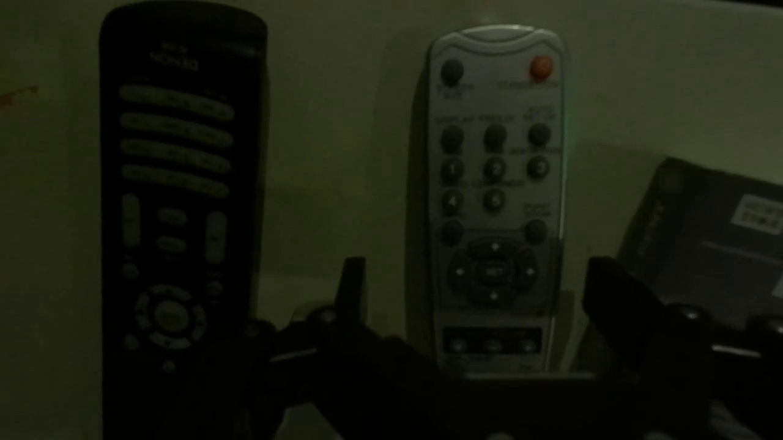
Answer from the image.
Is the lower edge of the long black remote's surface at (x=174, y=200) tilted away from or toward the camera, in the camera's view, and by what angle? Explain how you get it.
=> Normal (right, down, forward): [-0.06, 0.25, -0.97]
Result: 14° away.
